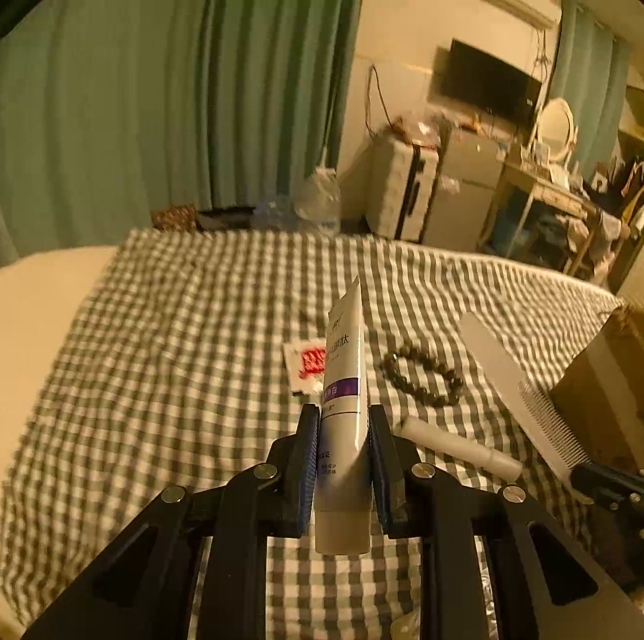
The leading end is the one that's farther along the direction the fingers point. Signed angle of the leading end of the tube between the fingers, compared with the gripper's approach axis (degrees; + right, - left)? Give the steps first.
Ends: upper x=348, y=277; lower x=341, y=554
Axis, lower to upper (right, down, forward): (0.07, -0.75, 0.66)
Fingers: (0.05, -0.21, 0.98)
Result: 2
